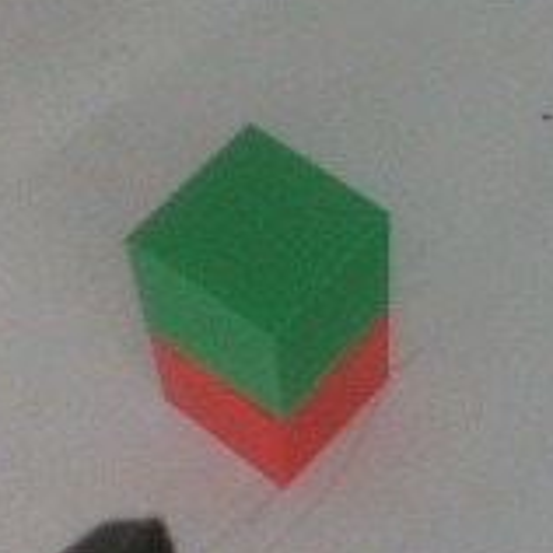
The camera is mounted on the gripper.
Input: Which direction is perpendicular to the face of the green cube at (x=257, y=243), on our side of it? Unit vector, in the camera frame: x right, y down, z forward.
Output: (-0.03, -0.41, -0.91)
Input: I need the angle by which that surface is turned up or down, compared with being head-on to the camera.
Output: 26 degrees up.
